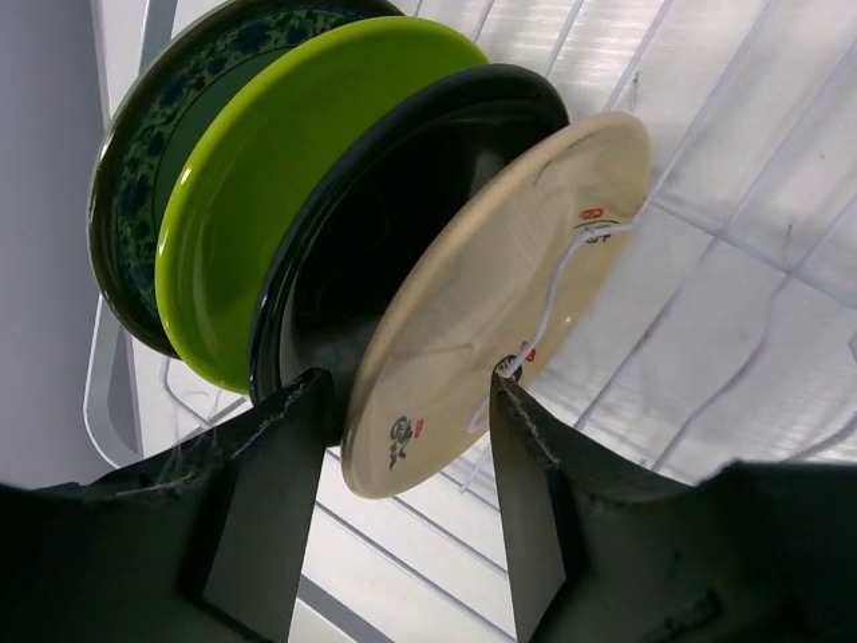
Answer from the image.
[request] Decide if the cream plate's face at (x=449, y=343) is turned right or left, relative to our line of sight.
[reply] Right
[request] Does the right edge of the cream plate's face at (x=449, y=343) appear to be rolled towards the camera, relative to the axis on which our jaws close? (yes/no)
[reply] No
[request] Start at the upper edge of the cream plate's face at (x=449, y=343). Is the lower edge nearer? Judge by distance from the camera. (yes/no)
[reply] No
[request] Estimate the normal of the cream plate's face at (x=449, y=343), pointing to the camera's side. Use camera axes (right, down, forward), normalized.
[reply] [0.72, 0.55, -0.43]
